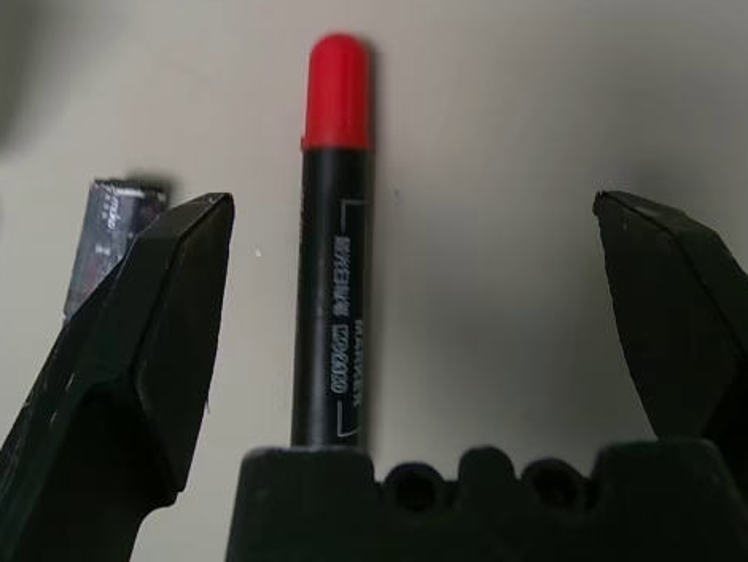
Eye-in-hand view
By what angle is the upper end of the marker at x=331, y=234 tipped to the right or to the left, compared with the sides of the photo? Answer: to the right by 1°
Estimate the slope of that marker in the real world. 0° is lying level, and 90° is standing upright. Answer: 2°
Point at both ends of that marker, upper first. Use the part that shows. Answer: x=335, y=34 and x=326, y=445
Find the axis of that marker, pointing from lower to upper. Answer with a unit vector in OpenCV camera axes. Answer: [0.01, -1.00, -0.03]
